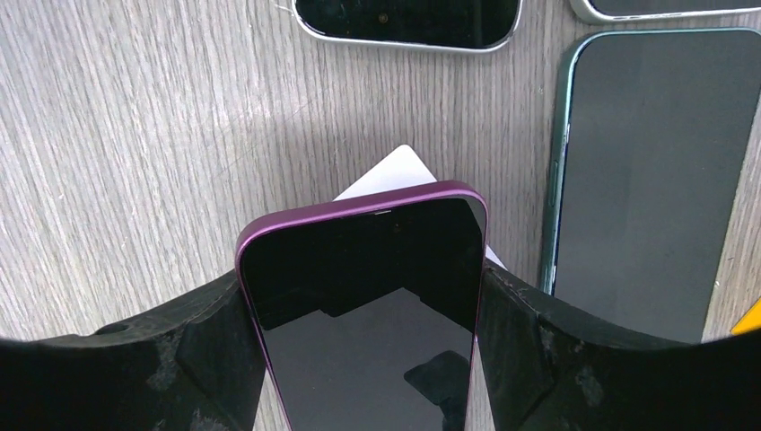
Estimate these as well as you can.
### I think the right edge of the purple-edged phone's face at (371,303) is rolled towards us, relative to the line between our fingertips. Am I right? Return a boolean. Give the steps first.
Normal (right, down, forward): (0.15, 0.48, -0.86)
Line between the fingertips: (1.00, 0.01, -0.01)
Result: False

